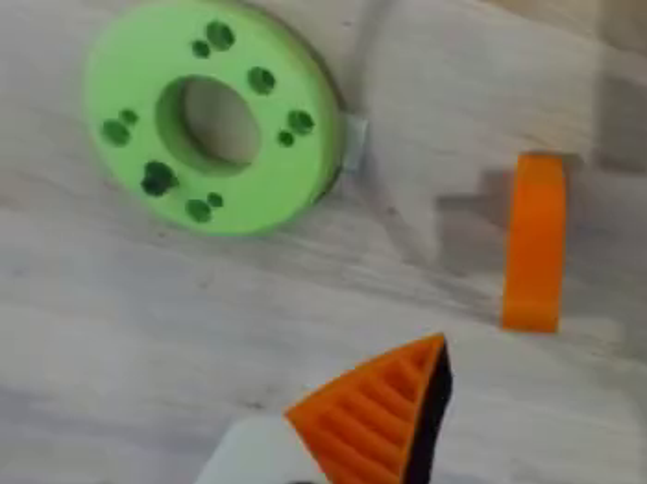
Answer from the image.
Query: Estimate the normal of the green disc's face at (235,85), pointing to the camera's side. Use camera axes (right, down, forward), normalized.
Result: x=-0.29, y=0.33, z=-0.90
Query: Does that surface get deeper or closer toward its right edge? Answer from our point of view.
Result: closer
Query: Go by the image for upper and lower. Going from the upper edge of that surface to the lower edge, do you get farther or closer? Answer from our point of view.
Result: farther
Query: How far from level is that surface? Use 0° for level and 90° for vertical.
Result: 1 degree
